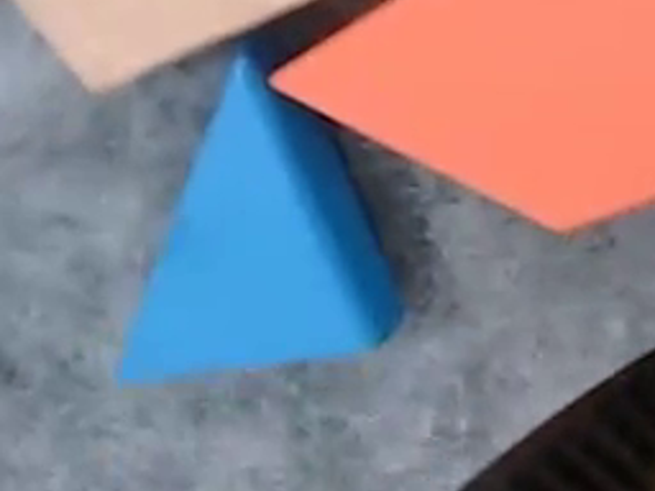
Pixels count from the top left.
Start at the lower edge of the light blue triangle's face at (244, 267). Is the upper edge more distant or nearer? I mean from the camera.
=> Nearer
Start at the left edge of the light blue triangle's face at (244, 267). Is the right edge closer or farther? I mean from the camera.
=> Closer
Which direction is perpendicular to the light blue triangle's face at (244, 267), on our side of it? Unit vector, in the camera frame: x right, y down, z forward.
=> (-0.48, 0.46, -0.74)
